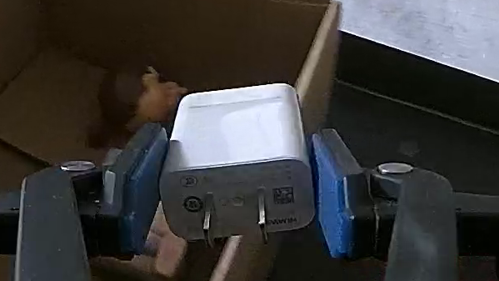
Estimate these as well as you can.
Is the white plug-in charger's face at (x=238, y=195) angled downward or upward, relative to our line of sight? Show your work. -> Normal (right, down, forward): [0.00, 0.38, -0.93]
Result: downward
